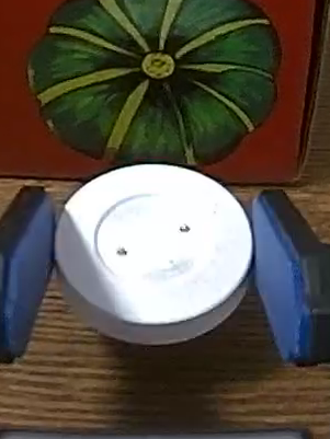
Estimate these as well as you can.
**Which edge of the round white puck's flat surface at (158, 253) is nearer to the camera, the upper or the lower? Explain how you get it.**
Normal (right, down, forward): (0.02, -0.57, -0.82)
Result: lower

